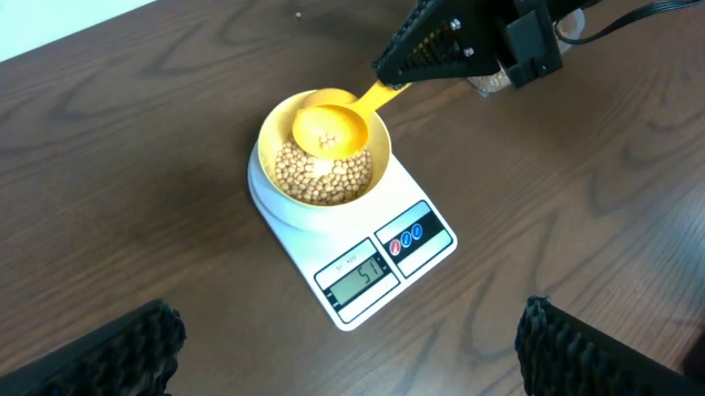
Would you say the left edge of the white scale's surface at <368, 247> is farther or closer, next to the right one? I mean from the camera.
Closer
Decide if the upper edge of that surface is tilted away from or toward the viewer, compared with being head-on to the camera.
Away
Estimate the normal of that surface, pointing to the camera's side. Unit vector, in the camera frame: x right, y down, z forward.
x=0.17, y=-0.29, z=-0.94
